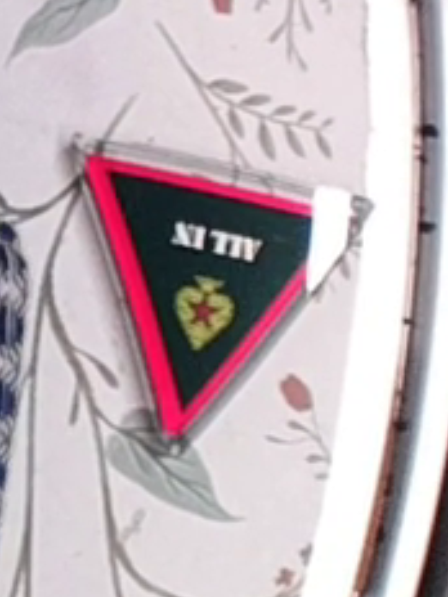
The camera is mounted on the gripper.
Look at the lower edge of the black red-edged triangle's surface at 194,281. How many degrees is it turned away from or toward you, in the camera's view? 8° toward me
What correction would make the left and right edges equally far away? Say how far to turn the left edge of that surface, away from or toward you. Turn it 11° away from me
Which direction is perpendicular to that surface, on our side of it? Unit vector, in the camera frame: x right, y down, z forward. [0.23, -0.11, -0.97]
